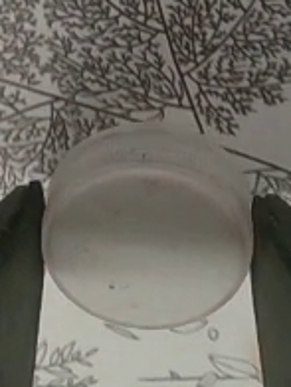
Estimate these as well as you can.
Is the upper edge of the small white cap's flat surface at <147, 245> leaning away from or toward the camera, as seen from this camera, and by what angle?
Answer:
35° toward
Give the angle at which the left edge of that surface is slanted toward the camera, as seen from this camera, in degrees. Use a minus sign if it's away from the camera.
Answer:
-4
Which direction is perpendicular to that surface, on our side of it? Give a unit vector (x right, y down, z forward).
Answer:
x=-0.06, y=0.51, z=-0.86
